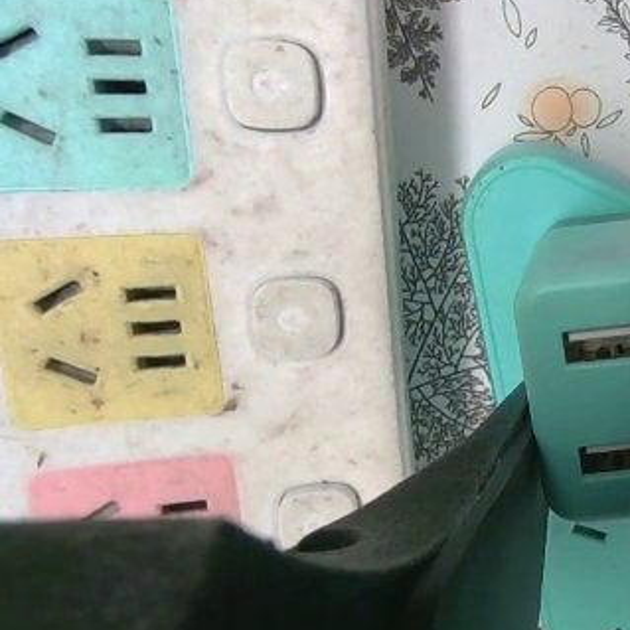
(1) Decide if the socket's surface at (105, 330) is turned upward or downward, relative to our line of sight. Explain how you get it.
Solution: Normal (right, down, forward): [-0.10, 0.23, -0.97]
Result: Down.
